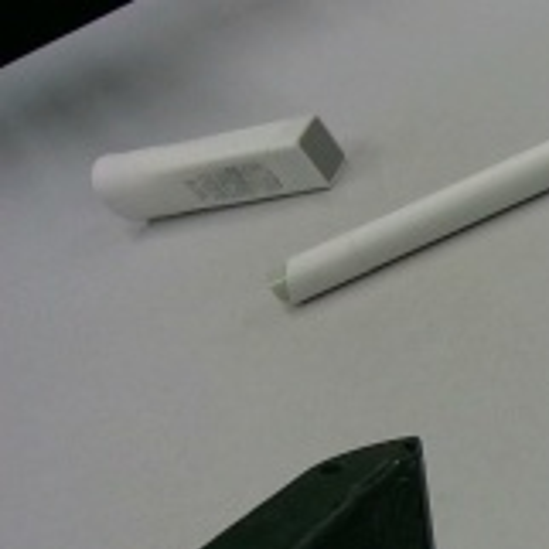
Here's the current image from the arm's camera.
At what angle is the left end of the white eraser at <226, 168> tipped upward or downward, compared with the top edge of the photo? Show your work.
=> Ends: left <97, 193>; right <339, 147>
Result: Down by 11 degrees.
